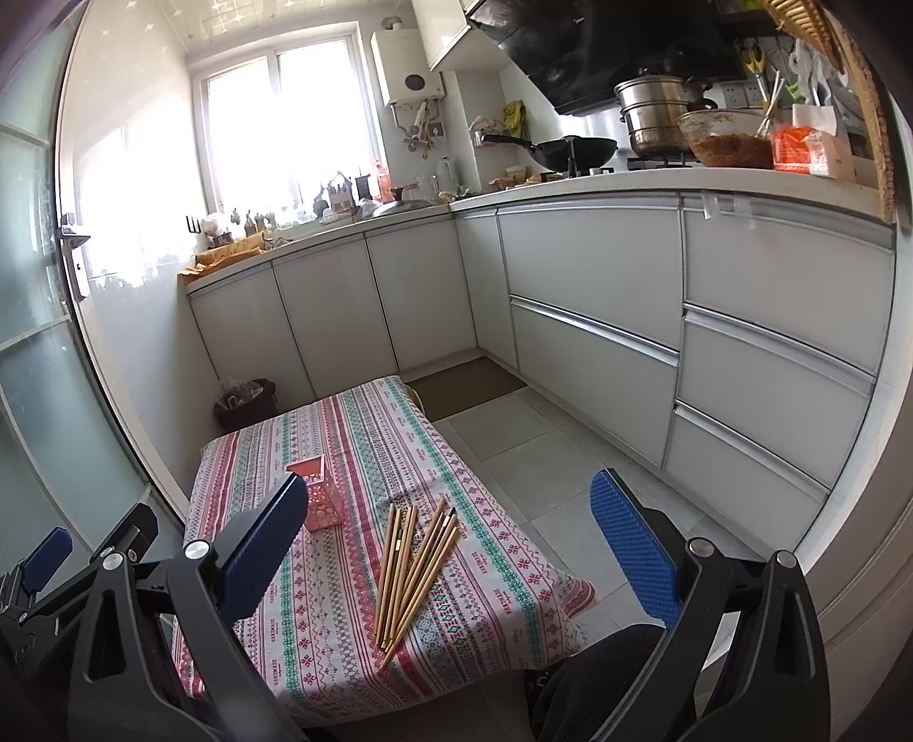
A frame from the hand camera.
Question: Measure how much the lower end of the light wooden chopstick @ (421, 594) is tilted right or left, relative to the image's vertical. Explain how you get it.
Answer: Ends: lower (381, 667); upper (458, 518)
Result: 28 degrees left.

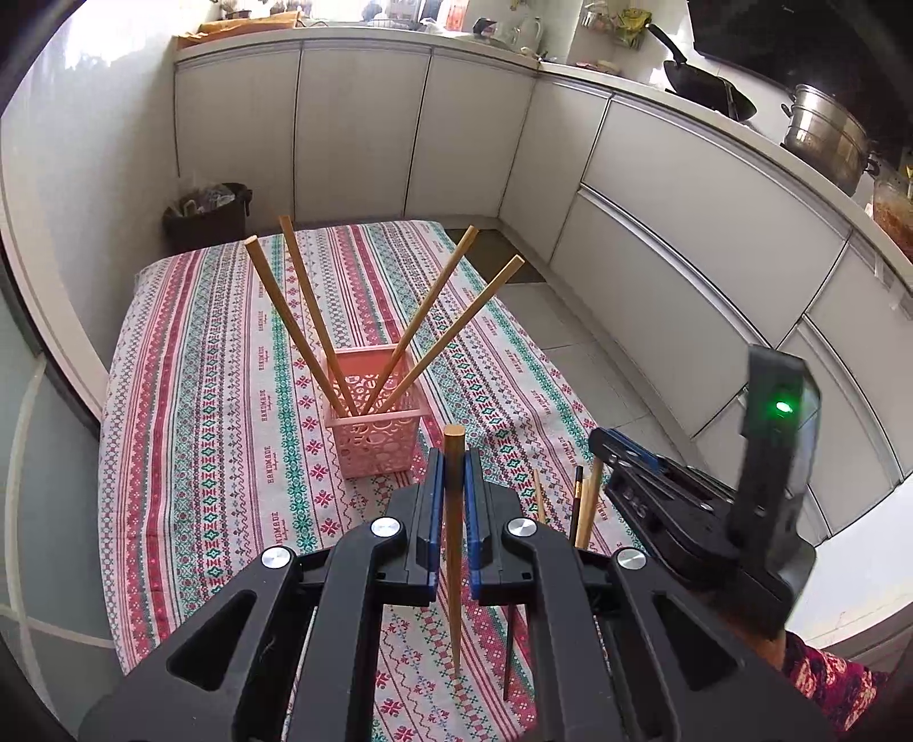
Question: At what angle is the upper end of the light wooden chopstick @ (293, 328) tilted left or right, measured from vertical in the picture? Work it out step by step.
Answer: Ends: upper (248, 237); lower (344, 417)
Result: 28 degrees left.

